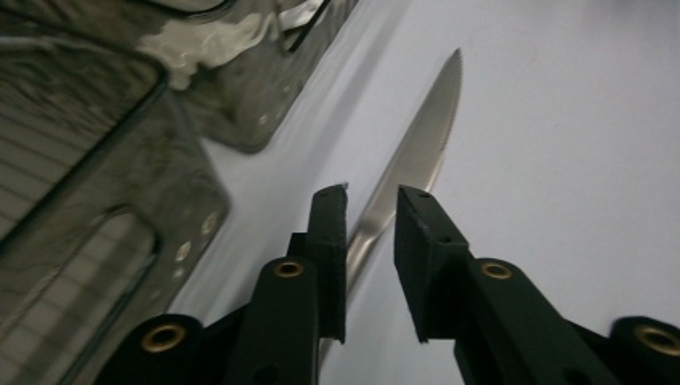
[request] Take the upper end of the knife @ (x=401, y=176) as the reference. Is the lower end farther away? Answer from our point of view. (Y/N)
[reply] N
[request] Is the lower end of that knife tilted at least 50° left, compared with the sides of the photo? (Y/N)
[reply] N
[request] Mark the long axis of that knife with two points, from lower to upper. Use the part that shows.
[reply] (x=336, y=285) and (x=472, y=56)
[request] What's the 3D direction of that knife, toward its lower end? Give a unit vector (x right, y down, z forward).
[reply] x=-0.51, y=0.76, z=-0.39
